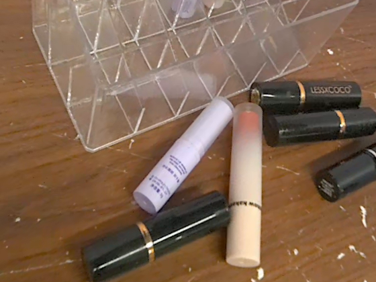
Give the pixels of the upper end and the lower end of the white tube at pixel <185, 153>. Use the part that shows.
<228, 100> and <142, 208>
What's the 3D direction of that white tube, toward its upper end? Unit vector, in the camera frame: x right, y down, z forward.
(0.56, -0.63, 0.53)
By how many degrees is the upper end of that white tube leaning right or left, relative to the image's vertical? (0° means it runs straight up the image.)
Right by 39°.
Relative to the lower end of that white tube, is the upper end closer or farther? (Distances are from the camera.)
Farther.
